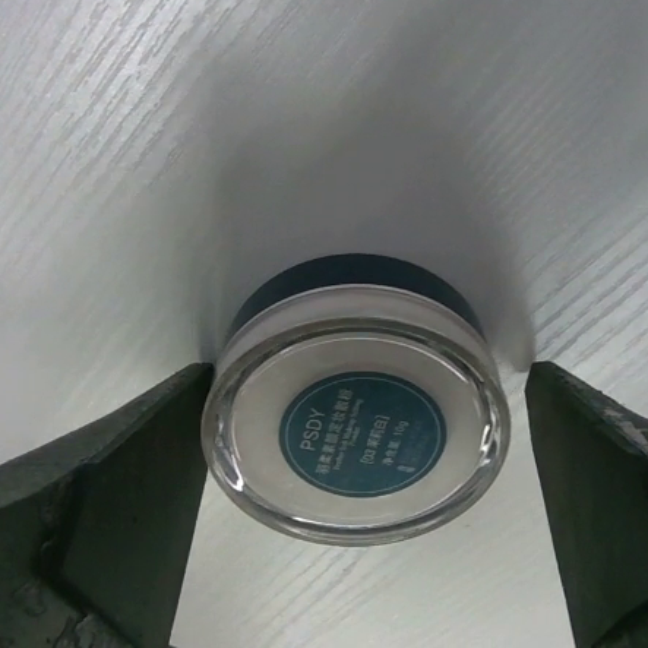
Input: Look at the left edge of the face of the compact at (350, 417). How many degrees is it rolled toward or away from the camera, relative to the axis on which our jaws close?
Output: toward the camera by 3°
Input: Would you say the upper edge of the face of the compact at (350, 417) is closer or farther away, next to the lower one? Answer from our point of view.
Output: closer
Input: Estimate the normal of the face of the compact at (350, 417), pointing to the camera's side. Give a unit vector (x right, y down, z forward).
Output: x=-0.02, y=0.52, z=-0.86
